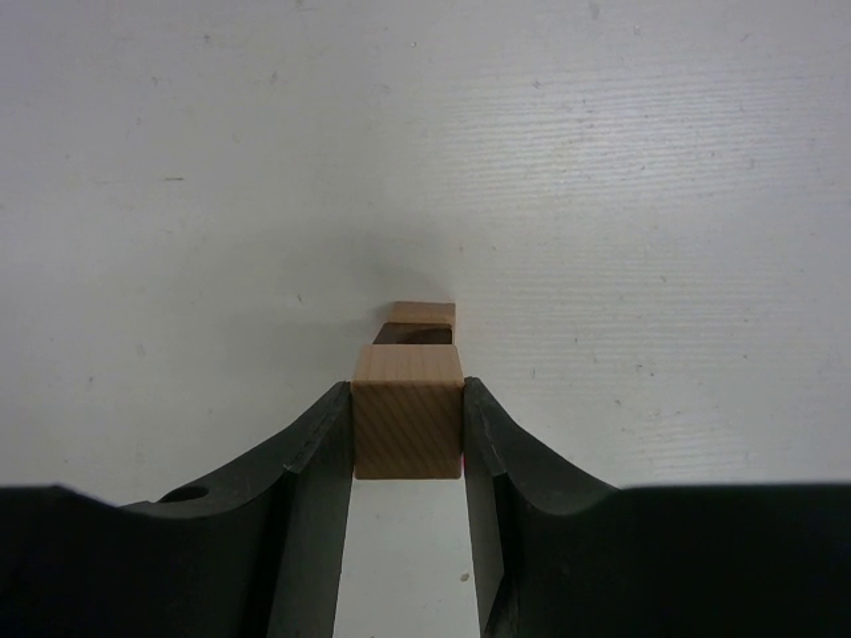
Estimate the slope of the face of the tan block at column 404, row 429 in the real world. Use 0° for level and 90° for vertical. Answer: 4 degrees
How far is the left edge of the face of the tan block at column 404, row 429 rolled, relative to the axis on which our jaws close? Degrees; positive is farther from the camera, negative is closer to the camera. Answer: -2
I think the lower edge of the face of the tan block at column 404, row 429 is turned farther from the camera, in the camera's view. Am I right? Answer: Yes
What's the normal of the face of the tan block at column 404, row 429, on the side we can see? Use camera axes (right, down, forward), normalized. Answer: x=0.03, y=0.20, z=-0.98
